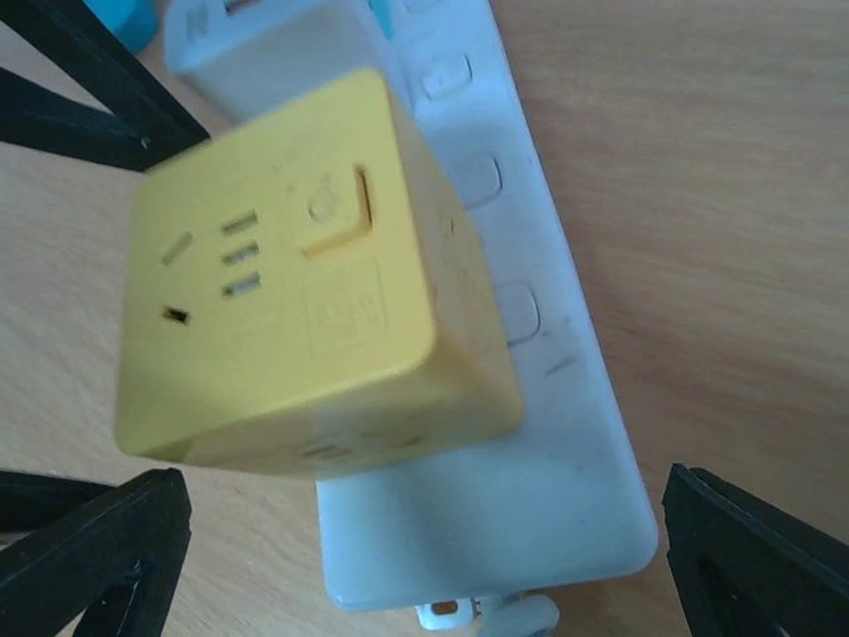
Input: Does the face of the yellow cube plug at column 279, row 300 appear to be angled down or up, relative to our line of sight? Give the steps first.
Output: Normal (right, down, forward): x=-0.37, y=-0.30, z=-0.88
Result: up
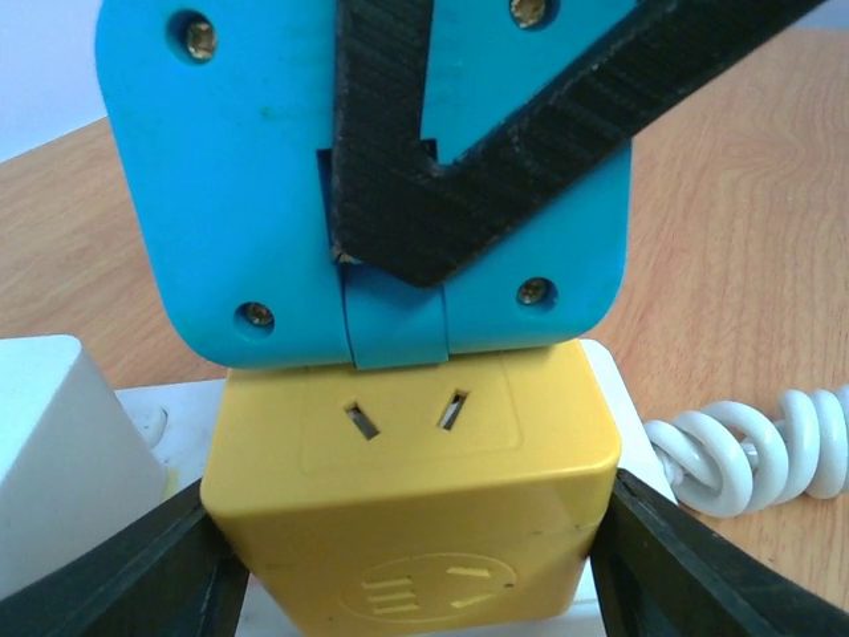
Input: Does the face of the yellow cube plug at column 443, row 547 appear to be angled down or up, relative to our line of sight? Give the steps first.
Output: Normal (right, down, forward): x=0.08, y=0.66, z=-0.74
Result: down
